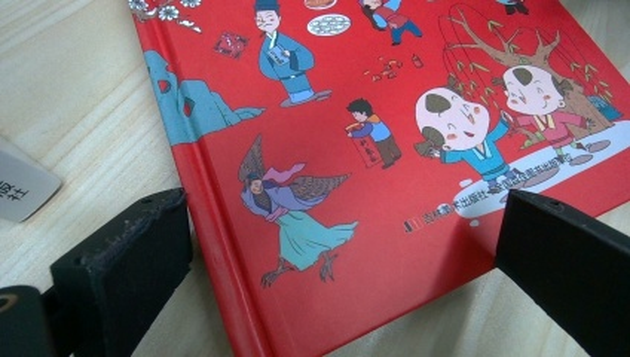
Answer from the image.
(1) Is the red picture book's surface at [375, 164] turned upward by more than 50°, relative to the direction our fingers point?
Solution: No.
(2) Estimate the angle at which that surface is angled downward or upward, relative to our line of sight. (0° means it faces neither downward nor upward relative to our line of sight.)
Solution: 23° upward.
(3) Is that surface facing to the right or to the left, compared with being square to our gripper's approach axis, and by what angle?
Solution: 7° to the right.
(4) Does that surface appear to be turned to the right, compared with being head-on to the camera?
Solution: Yes.
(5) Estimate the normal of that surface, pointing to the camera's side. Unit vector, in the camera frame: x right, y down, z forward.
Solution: (0.10, -0.34, -0.94)
